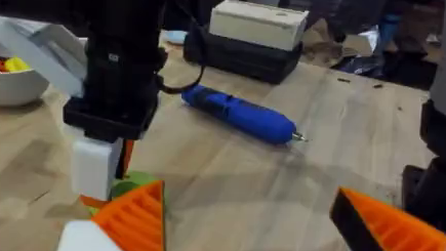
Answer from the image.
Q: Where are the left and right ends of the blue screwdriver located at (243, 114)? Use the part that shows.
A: (183, 90) and (306, 140)
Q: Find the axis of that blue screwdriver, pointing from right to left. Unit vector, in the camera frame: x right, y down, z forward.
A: (-0.80, -0.37, 0.47)
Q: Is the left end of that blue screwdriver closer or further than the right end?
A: Further.
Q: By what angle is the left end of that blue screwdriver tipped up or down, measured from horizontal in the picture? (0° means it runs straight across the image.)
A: Up by 22 deg.
